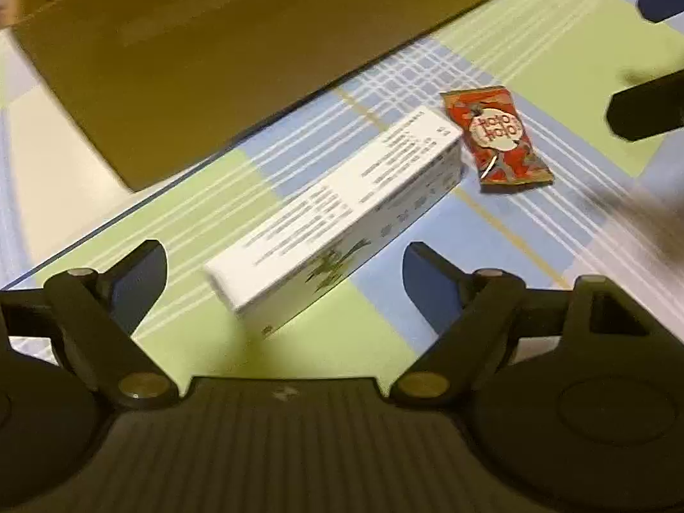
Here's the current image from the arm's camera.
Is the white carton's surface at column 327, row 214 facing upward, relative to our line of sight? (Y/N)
Y
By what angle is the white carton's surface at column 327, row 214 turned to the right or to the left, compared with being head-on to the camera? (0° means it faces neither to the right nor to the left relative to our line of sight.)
To the left by 8°
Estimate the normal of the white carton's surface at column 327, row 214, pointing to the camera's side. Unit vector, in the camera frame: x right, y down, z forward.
[-0.09, -0.39, -0.91]
